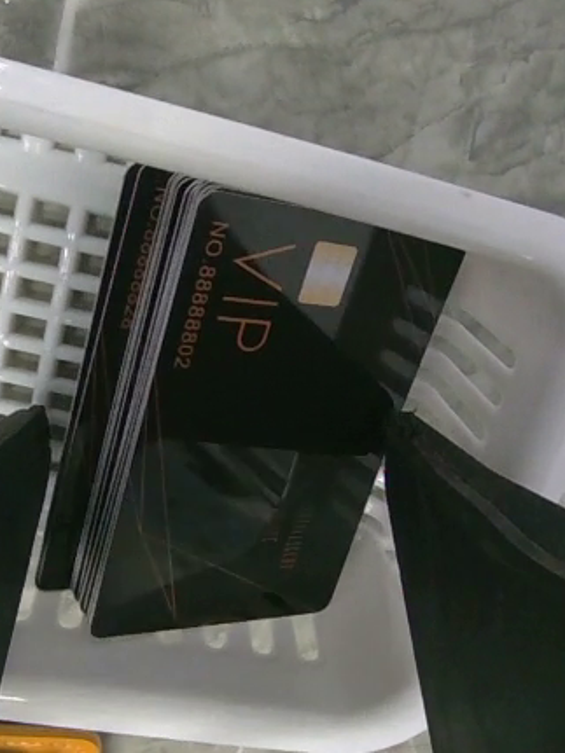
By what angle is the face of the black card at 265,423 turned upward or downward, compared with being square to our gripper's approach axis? up by 27 degrees
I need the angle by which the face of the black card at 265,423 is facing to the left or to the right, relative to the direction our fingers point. right by 14 degrees
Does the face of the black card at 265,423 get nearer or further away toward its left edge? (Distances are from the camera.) nearer
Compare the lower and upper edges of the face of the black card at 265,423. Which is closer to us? upper
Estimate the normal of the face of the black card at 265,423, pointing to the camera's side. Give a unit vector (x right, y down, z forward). [0.26, 0.43, -0.86]
